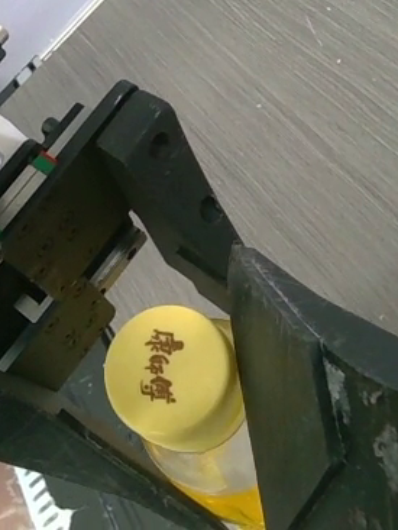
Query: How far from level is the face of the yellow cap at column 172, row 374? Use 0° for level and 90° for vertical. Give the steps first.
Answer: Normal (right, down, forward): (-0.26, -0.35, -0.90)
Up: (-0.47, -0.29, -0.84)
Result: 13°
